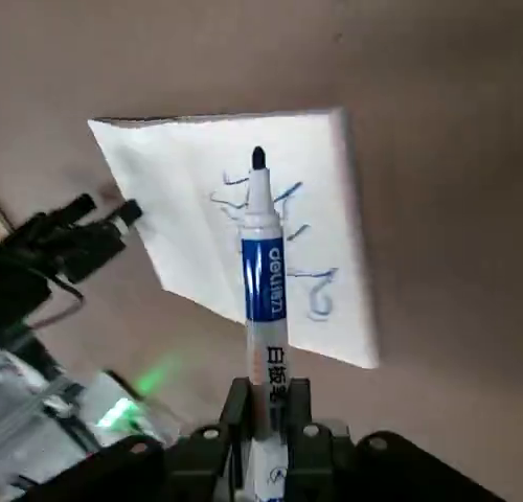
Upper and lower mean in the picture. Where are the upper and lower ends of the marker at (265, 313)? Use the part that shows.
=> (258, 146) and (272, 499)
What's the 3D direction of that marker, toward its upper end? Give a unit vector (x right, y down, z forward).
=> (-0.04, -1.00, -0.07)
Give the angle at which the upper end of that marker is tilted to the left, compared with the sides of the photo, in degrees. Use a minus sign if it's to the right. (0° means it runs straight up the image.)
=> 2
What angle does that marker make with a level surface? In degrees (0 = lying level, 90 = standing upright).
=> 27 degrees
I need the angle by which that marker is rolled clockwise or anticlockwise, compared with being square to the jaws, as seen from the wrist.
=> 1 degree anticlockwise
